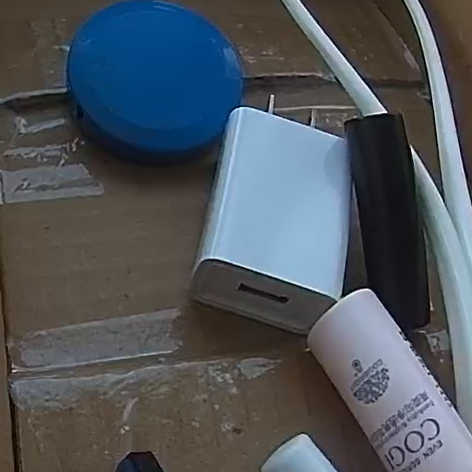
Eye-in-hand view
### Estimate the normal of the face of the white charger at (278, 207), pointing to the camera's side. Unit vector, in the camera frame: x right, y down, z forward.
x=0.22, y=-0.50, z=-0.84

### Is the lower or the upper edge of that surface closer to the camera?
the lower edge

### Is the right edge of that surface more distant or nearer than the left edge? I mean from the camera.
more distant

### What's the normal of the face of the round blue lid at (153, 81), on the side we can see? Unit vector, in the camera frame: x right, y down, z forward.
x=0.27, y=-0.25, z=-0.93

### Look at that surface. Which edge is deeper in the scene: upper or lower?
the upper edge

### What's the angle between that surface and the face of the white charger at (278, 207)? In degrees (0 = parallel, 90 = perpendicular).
15°

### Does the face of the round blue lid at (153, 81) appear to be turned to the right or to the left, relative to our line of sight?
to the right

